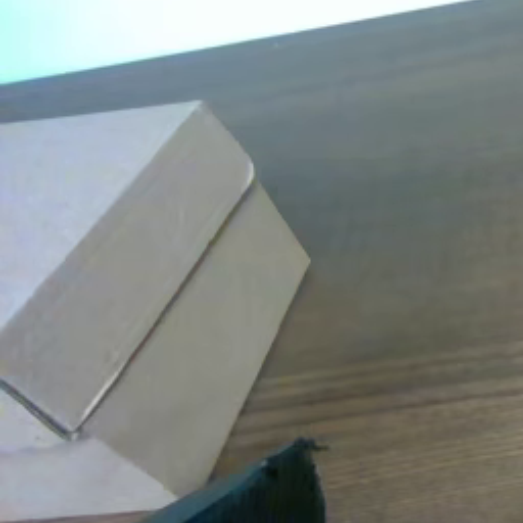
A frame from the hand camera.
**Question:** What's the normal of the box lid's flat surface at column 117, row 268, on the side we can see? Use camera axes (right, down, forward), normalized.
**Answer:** [0.80, -0.05, -0.60]

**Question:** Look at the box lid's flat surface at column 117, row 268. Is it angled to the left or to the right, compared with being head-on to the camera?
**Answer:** Right.

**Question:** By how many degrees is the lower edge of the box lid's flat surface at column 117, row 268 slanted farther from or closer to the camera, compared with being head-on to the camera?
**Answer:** Closer by 3 deg.

